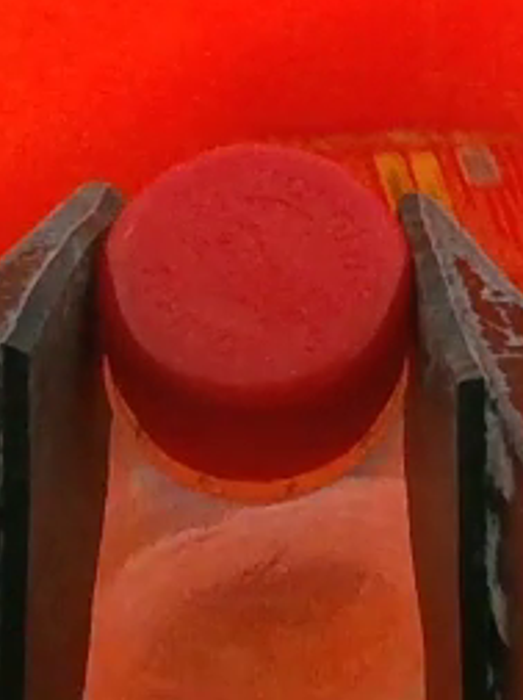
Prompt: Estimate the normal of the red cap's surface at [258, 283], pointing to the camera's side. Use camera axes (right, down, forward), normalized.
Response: x=0.02, y=-0.43, z=-0.90

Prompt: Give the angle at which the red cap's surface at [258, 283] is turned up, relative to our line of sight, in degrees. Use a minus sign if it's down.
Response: 29

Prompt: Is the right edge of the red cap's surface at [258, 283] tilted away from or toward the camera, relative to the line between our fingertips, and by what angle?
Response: Away by 3 degrees

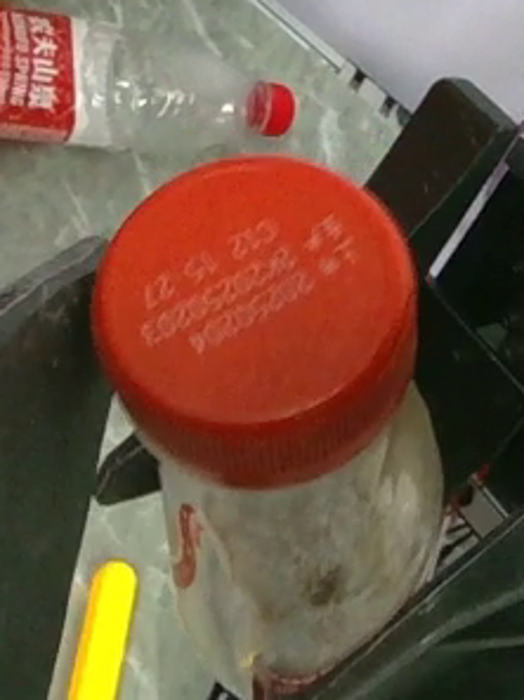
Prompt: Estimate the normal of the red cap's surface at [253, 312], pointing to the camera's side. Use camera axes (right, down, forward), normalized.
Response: x=-0.11, y=-0.34, z=-0.93

